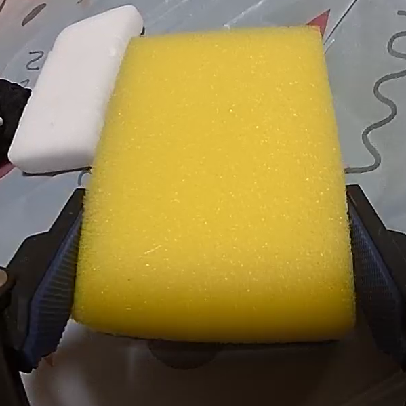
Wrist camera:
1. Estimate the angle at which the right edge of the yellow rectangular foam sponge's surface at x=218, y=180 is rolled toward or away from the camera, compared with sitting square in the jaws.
Toward the camera by 7°.
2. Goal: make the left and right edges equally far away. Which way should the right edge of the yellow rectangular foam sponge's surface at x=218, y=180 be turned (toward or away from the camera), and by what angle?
Turn it away from the camera by 7°.
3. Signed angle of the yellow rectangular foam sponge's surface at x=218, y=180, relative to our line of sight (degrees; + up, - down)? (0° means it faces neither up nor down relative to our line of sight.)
27
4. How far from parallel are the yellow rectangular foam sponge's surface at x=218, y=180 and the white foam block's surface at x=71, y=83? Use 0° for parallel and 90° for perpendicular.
13°.
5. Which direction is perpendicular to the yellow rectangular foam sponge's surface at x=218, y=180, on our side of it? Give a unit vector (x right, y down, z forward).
[-0.14, -0.41, -0.90]
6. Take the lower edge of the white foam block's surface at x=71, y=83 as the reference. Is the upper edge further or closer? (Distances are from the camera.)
Further.
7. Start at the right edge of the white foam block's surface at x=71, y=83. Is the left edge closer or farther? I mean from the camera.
Farther.
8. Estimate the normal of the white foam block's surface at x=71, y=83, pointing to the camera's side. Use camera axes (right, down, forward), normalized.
[-0.37, -0.39, -0.84]
